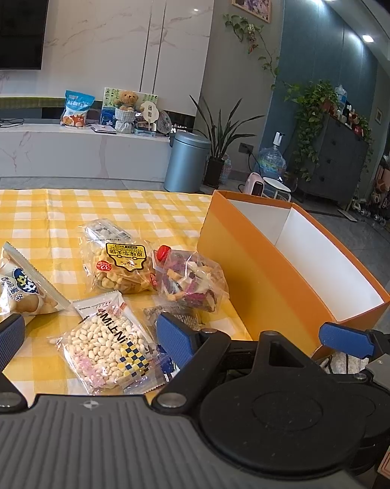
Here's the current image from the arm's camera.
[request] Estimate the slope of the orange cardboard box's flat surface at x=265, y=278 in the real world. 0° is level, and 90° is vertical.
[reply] 90 degrees
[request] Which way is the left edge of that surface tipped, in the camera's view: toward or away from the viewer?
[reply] away
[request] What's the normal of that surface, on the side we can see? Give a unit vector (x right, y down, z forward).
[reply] (-0.86, -0.02, -0.50)
